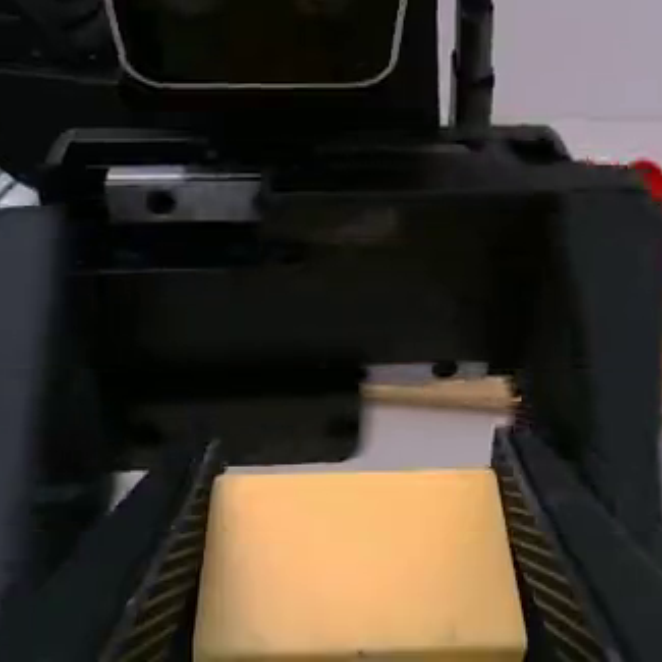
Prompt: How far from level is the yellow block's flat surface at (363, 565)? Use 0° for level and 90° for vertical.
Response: 18 degrees.

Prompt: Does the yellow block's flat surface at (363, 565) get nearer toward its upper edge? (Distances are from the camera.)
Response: No.

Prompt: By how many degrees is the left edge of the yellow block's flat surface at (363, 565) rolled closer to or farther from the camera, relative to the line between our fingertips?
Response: 3 degrees closer.

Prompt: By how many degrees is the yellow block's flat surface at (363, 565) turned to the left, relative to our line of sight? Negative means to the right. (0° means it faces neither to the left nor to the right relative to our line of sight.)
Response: -2

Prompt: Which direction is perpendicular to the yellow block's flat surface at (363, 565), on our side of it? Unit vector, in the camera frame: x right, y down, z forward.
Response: [0.01, -0.52, -0.86]

